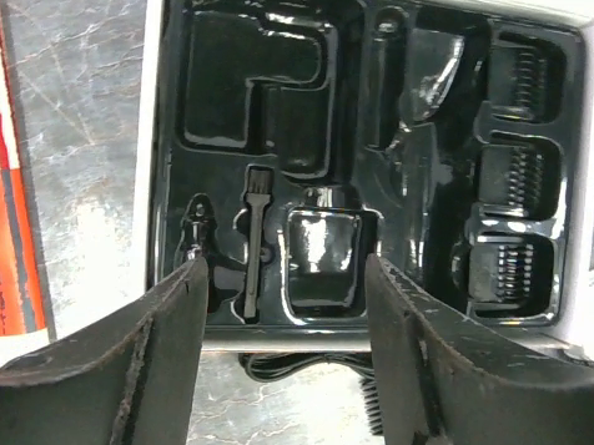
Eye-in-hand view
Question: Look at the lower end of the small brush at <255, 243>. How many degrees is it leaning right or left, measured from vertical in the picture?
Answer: left by 4 degrees

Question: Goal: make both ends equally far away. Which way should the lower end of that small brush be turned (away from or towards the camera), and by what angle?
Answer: turn it towards the camera by 8 degrees

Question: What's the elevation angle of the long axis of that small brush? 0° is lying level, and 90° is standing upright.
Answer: 1 degree

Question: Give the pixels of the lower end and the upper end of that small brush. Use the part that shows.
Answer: <249, 319> and <260, 167>

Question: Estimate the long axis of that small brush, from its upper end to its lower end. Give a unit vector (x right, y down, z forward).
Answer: x=-0.07, y=0.99, z=0.08

